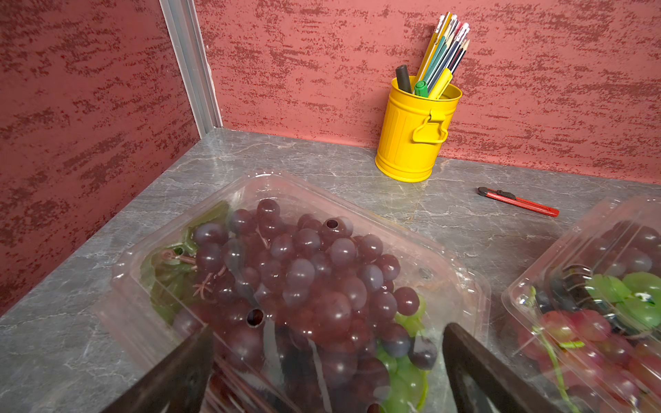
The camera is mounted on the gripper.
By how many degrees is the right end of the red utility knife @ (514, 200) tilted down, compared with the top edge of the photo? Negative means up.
17

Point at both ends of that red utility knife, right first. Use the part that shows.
(558, 214) and (477, 188)

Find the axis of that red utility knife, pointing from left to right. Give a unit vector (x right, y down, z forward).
[0.92, 0.33, -0.21]

